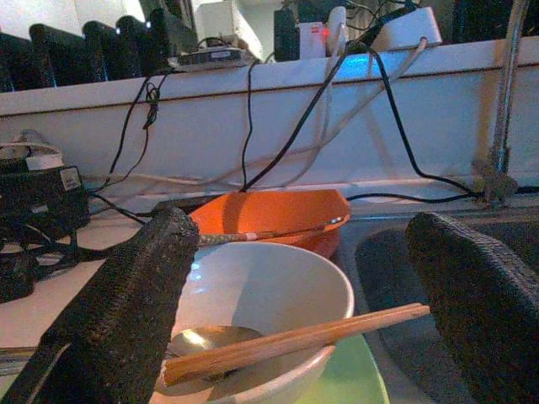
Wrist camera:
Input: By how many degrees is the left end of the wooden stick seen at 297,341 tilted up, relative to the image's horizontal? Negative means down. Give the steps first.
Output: Ends: left 163,374; right 428,307
Result: -14
